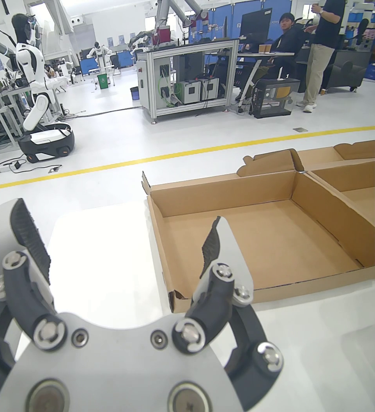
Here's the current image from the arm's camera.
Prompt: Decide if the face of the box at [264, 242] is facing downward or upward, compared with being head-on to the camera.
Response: Upward.

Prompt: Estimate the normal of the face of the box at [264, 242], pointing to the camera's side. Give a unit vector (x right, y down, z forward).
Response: [0.05, -0.77, -0.64]

